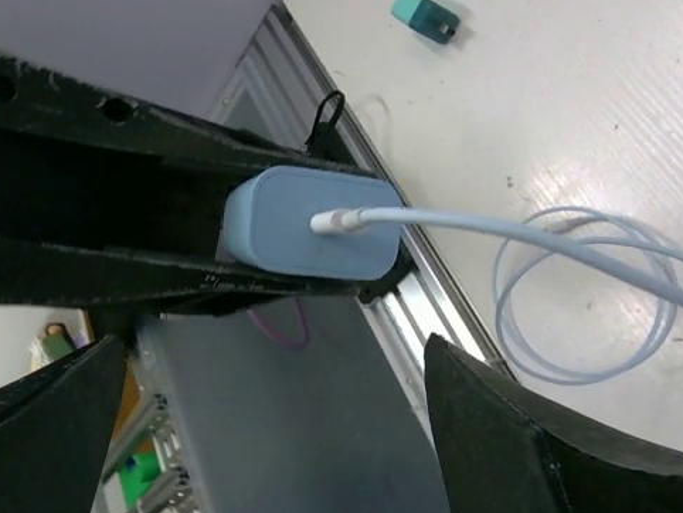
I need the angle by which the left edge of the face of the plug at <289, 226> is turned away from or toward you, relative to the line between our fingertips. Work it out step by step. Normal (right, down, forward): (0.31, -0.01, -0.95)
Line between the fingertips: (1.00, 0.00, 0.08)
Result: 14 degrees toward
